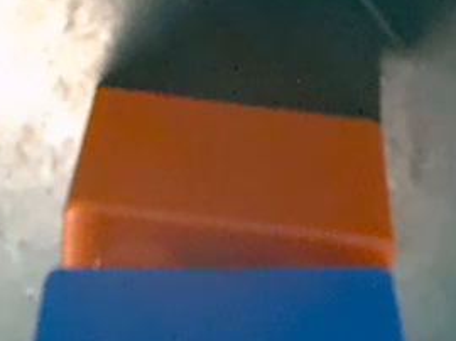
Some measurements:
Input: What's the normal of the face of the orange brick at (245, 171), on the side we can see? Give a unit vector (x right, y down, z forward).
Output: [0.12, -0.75, -0.65]
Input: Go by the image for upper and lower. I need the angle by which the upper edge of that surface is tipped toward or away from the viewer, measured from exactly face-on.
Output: away by 49°
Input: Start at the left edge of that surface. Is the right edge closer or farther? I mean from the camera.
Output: farther
